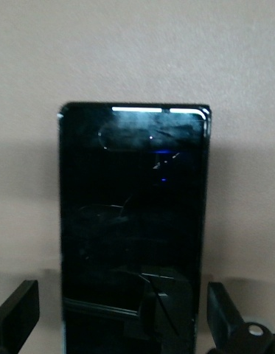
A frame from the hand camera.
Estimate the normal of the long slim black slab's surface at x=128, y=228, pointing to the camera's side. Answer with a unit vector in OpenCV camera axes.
(-0.12, 0.17, -0.98)
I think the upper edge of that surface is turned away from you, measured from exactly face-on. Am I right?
no
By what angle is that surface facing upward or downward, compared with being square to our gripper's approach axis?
down by 6 deg
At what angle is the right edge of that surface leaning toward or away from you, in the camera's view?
toward by 9 deg
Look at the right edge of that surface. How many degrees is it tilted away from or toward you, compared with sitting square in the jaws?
toward by 6 deg
